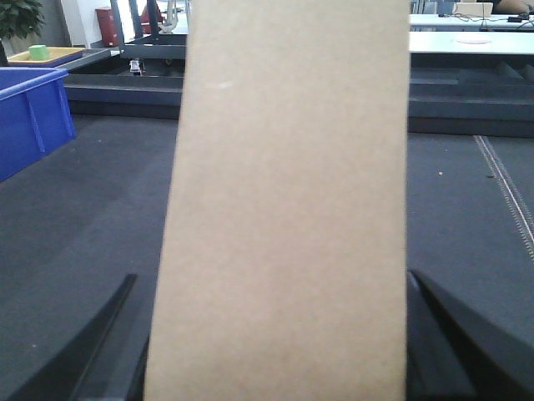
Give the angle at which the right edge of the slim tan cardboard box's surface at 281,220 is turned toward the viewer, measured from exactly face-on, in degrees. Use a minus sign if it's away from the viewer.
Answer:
1
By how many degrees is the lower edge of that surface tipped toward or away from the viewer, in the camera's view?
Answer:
2° toward the viewer
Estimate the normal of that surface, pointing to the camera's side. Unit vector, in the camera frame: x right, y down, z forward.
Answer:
(-0.05, -0.08, -1.00)
